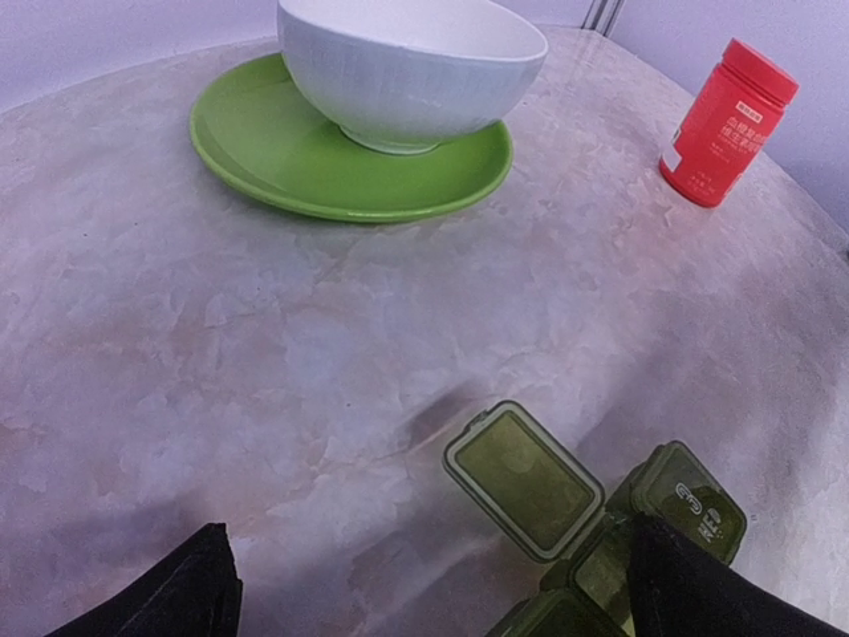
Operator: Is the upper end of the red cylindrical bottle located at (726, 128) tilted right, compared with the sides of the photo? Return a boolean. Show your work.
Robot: Ends: upper (769, 60); lower (682, 194)
Result: True
